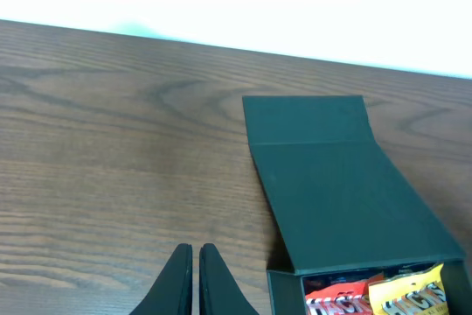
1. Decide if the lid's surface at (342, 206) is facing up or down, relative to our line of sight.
Up
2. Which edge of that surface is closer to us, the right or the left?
The left edge
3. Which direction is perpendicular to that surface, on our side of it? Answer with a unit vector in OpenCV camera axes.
x=0.18, y=-0.69, z=-0.70
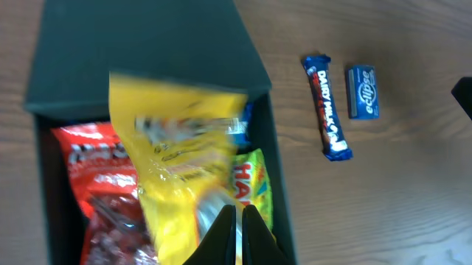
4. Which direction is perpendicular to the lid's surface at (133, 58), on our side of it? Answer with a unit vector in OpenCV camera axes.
x=0.17, y=-0.54, z=-0.82
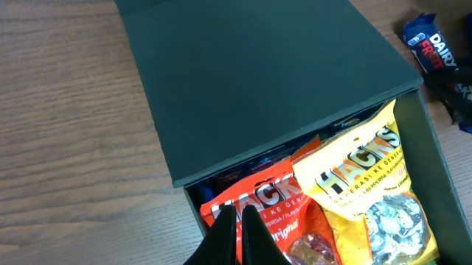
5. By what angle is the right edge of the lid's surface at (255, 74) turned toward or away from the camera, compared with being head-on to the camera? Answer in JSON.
{"direction": "none", "degrees": 0}
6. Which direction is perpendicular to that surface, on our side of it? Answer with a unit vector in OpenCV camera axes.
x=-0.07, y=-0.41, z=-0.91
